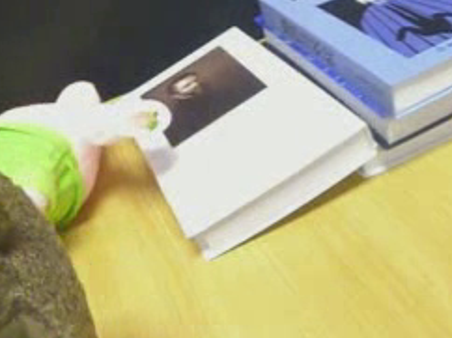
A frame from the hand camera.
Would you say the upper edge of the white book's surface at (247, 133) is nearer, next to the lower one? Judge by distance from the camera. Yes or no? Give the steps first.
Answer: Normal (right, down, forward): x=-0.43, y=-0.64, z=-0.64
Result: no
